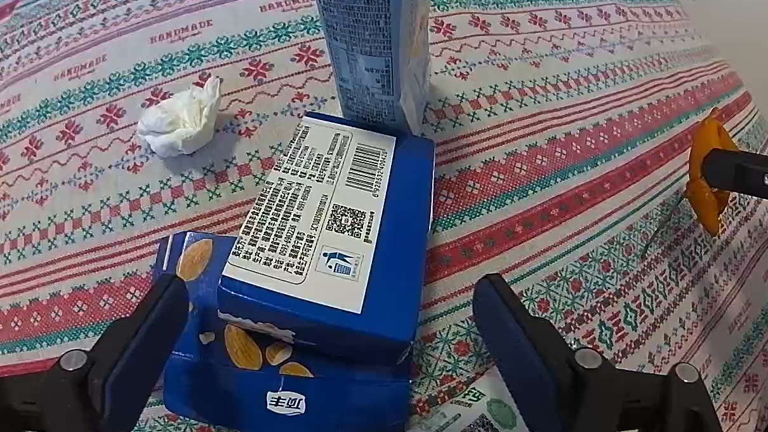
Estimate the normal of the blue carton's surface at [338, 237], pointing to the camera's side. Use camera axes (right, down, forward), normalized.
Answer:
(0.19, -0.41, -0.89)
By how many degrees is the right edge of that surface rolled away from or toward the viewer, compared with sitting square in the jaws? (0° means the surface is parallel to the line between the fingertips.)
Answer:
4 deg away
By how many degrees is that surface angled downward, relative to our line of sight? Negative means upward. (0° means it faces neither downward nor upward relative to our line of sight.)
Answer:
-21
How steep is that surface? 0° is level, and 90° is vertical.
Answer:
6 deg
